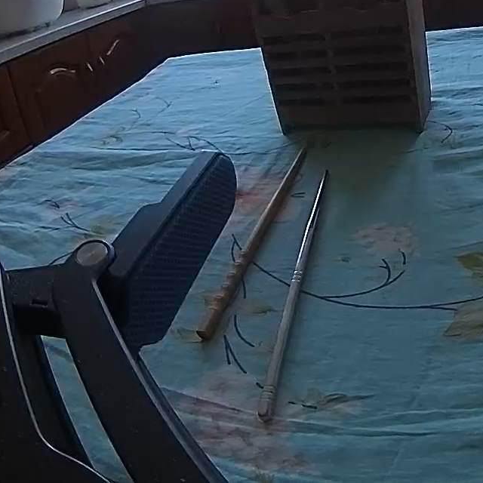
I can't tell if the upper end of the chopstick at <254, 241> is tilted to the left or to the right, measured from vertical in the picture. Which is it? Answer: right
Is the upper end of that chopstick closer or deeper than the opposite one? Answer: deeper
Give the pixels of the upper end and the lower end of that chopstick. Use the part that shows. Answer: <309, 142> and <201, 339>
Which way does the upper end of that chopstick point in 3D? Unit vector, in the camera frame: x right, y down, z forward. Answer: (0.38, -0.63, 0.68)
